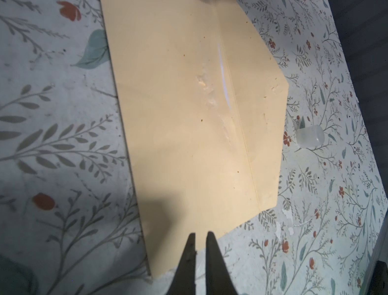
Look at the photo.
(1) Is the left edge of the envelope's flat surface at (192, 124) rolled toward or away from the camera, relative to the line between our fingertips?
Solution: Toward
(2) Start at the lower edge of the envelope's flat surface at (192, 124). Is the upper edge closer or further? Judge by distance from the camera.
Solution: Further
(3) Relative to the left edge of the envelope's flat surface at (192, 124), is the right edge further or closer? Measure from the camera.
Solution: Further
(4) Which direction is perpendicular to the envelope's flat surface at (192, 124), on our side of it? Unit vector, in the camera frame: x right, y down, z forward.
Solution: x=0.49, y=-0.18, z=-0.85
